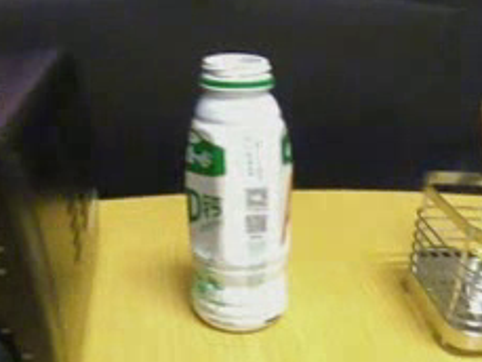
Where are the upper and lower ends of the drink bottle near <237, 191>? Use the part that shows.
<229, 53> and <242, 331>

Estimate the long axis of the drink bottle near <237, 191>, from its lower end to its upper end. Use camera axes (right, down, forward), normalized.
x=-0.03, y=-0.96, z=-0.28

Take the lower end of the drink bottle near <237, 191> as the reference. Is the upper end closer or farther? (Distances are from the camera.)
Closer.

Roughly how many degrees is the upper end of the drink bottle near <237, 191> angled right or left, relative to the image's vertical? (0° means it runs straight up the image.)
Left by 3 deg.

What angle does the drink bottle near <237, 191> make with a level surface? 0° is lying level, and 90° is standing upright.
83 deg.

